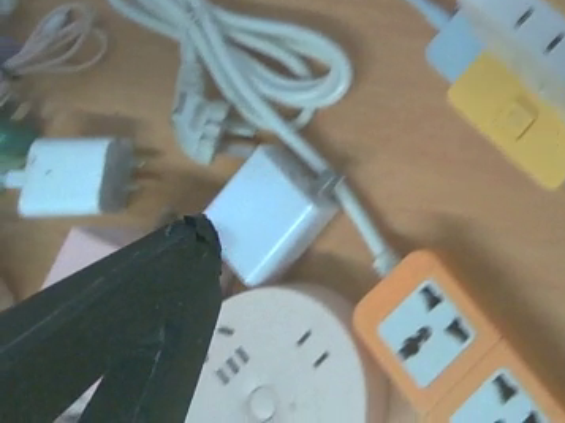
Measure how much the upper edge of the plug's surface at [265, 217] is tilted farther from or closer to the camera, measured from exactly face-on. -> 0°.
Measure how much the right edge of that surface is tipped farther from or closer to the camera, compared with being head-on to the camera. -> Closer by 32°.
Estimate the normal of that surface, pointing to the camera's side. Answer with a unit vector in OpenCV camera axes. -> (-0.50, -0.01, -0.86)
